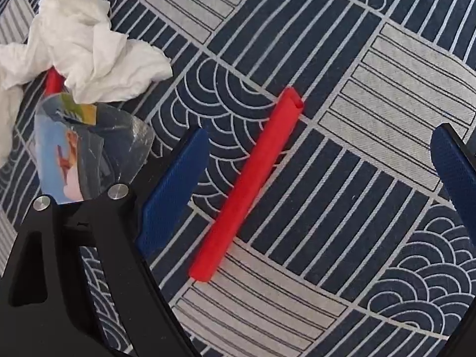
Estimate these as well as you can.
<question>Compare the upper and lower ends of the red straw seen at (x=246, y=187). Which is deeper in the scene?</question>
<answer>The lower end</answer>
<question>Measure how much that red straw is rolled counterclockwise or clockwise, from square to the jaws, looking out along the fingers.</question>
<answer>Clockwise by 32°</answer>
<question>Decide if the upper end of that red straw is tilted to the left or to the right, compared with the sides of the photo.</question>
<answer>To the right</answer>
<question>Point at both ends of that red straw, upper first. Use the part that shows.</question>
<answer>(x=298, y=90) and (x=196, y=282)</answer>
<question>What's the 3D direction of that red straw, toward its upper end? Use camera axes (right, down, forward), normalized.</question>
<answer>x=0.47, y=-0.87, z=-0.13</answer>
